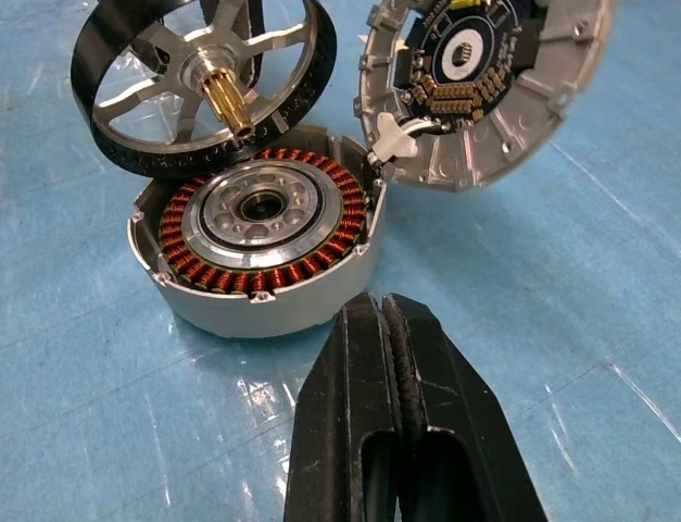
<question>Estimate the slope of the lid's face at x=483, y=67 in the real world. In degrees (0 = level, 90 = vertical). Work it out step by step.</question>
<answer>Normal (right, down, forward): (-0.83, -0.03, -0.56)
Up: (-0.01, -0.56, -0.83)
Result: 61 deg</answer>
